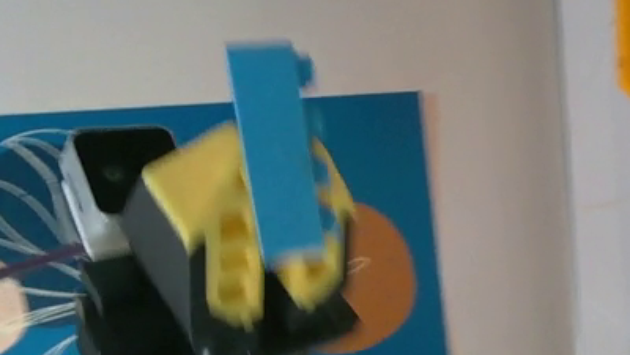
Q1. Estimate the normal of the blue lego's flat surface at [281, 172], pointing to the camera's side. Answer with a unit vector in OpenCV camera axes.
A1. (0.17, 0.01, -0.98)

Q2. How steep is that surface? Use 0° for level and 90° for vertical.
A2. 89 degrees

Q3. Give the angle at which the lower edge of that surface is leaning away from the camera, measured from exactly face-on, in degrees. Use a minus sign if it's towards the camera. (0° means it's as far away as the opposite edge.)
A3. 0

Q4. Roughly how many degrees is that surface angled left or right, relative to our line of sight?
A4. 7 degrees right

